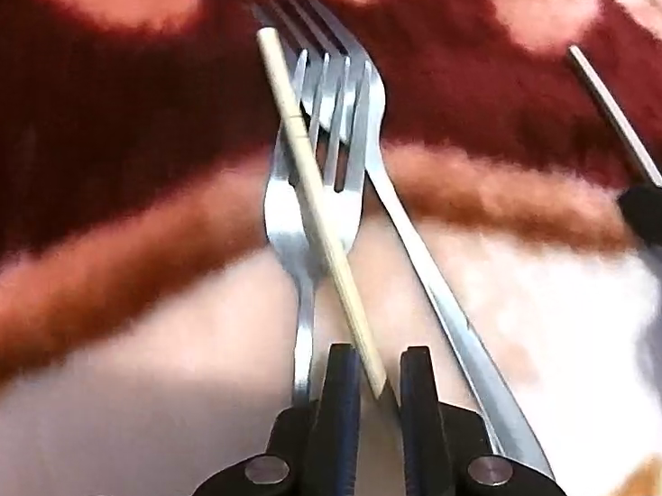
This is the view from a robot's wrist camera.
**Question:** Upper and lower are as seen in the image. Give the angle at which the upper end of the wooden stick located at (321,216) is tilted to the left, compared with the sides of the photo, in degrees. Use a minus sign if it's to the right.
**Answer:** 18

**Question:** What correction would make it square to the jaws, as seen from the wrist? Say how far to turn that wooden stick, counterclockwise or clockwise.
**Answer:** Turn it CW by 20°

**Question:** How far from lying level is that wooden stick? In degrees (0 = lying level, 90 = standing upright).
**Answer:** 4°

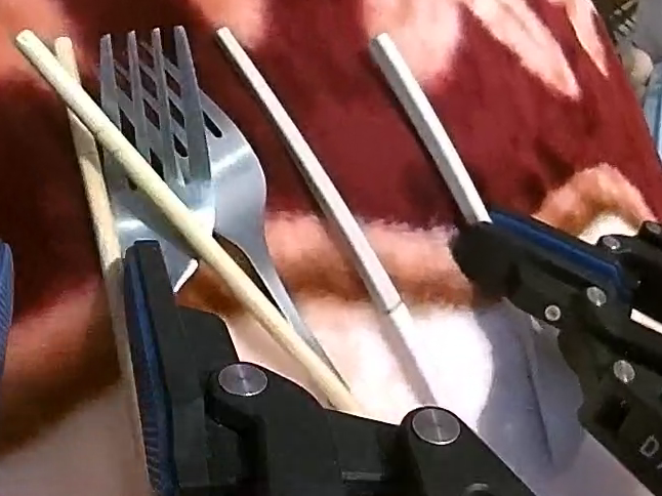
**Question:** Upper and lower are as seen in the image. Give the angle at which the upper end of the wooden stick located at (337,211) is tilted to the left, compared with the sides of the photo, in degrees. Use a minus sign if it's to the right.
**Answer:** 30

